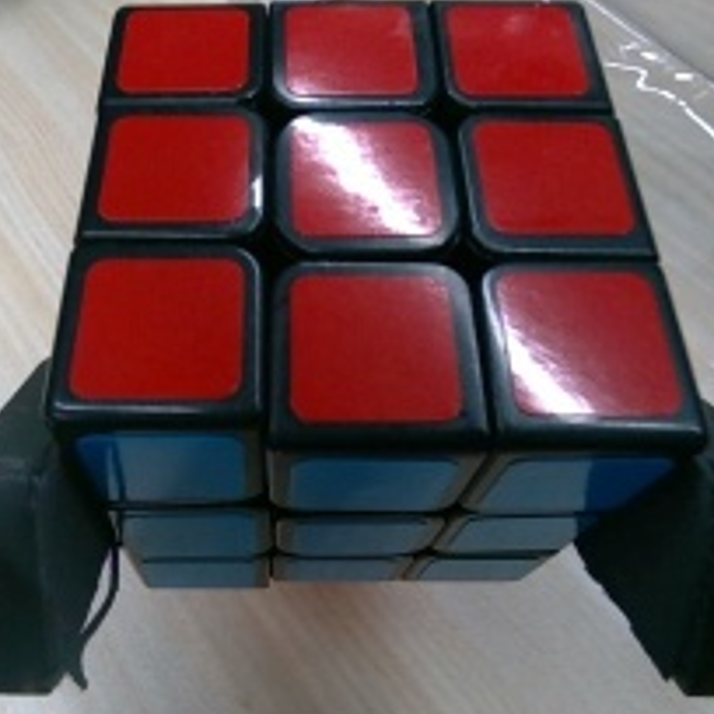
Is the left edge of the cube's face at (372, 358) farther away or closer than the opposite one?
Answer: Closer.
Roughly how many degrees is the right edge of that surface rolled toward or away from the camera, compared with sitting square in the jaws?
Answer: 0°.
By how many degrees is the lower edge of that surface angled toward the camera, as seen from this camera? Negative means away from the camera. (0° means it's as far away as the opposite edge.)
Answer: 26
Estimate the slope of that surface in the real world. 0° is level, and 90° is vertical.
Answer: 6°.
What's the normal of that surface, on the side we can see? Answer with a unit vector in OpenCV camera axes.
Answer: (0.11, -0.43, -0.89)
